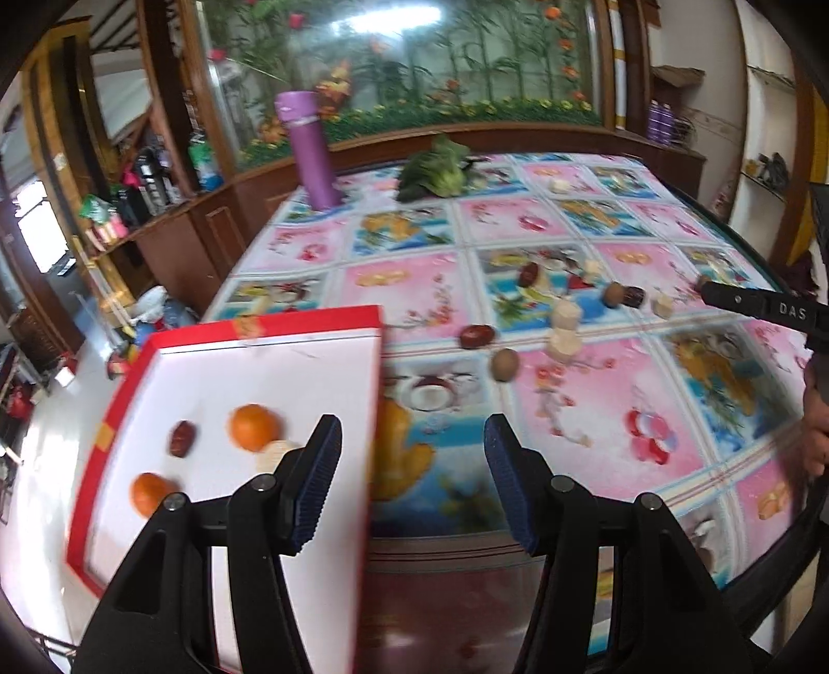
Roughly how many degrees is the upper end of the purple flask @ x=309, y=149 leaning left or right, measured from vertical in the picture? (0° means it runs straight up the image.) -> left by 17 degrees
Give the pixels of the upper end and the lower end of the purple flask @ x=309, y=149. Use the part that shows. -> x=291, y=89 and x=328, y=210
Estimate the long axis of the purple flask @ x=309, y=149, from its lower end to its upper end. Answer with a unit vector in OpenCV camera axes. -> (-0.16, -0.69, -0.71)
